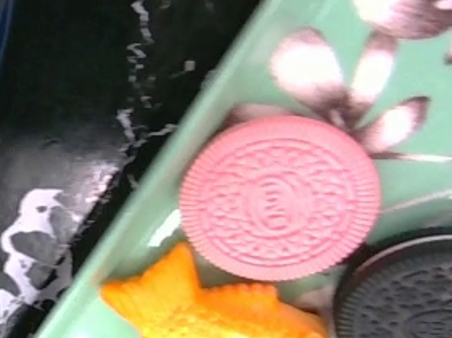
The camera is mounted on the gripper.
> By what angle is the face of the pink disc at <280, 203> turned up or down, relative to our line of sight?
26 degrees down.
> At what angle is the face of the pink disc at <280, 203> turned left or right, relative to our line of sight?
6 degrees right.
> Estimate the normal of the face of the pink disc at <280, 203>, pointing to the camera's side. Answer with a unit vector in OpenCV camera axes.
[0.03, 0.38, -0.92]
